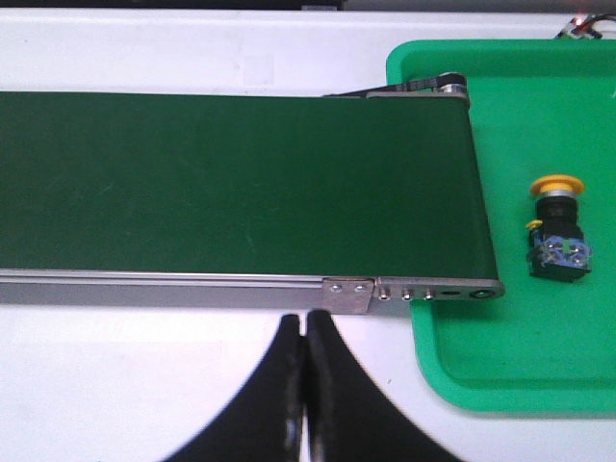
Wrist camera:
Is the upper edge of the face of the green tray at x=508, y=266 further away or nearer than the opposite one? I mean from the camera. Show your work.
Normal (right, down, forward): [0.00, -0.45, -0.89]
Result: Further away.
